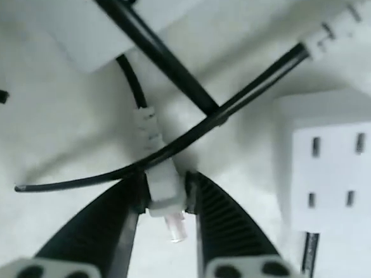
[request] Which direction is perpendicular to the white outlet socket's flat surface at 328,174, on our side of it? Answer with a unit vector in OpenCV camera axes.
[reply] x=-0.02, y=0.48, z=-0.88
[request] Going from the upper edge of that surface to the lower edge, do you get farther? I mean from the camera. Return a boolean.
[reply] true
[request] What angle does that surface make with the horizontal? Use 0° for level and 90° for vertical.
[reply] 3°
